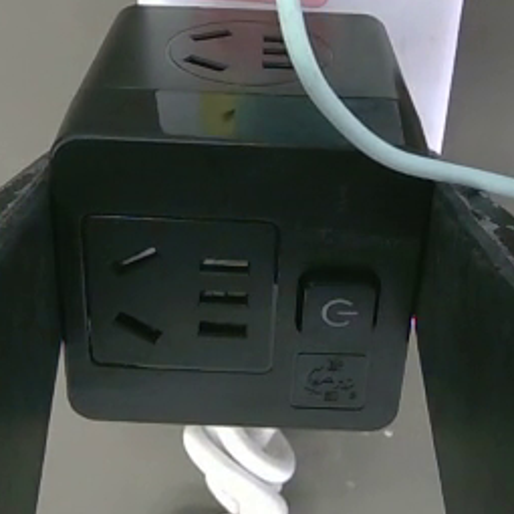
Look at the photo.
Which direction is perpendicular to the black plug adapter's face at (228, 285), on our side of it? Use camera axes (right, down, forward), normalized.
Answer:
(-0.02, 0.57, -0.82)
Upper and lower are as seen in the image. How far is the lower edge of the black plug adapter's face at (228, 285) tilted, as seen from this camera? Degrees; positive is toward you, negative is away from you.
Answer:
-37
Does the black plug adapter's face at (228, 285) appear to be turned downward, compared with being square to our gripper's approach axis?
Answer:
No
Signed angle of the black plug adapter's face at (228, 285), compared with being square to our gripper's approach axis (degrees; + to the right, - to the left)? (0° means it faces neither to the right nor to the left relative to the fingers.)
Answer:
-1
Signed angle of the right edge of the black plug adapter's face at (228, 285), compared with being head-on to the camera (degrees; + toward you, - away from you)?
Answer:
3
